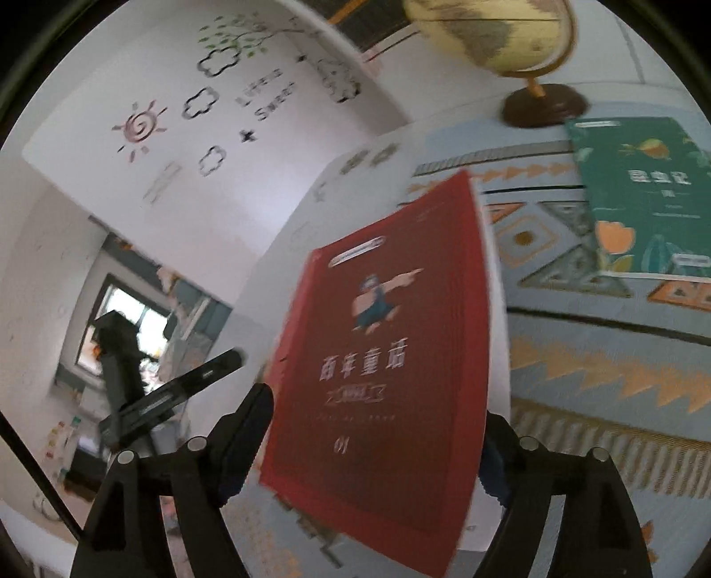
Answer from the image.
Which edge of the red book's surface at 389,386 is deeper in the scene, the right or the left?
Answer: Left
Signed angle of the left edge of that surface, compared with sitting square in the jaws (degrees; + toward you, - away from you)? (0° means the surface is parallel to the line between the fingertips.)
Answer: -42
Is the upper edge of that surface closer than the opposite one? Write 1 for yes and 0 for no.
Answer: 0
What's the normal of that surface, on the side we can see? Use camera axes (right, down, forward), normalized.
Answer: (-0.68, -0.51, -0.53)
